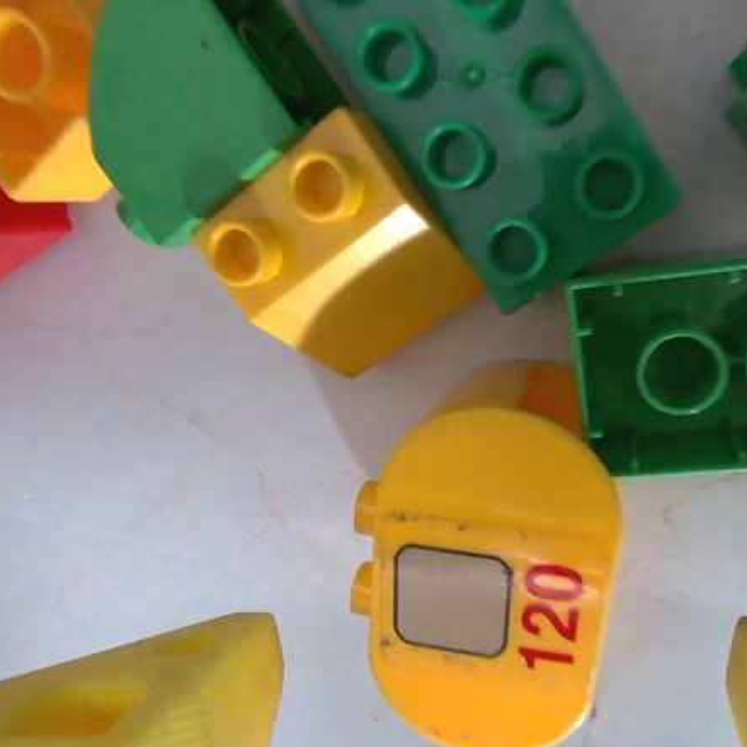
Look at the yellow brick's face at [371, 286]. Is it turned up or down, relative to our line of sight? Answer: Down
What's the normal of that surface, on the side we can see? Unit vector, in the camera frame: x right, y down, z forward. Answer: (0.17, 0.76, -0.62)
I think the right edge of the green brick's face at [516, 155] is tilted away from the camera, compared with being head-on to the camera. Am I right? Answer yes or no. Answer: No
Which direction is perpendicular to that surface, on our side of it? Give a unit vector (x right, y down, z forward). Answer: (-0.34, 0.26, -0.90)
